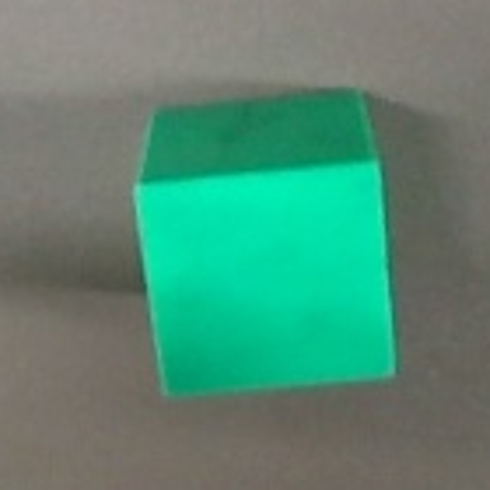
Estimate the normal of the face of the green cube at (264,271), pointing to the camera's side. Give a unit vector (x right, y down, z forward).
[-0.02, 0.39, -0.92]
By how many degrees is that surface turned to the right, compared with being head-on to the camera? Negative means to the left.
-1
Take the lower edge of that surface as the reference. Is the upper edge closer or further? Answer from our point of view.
Closer.
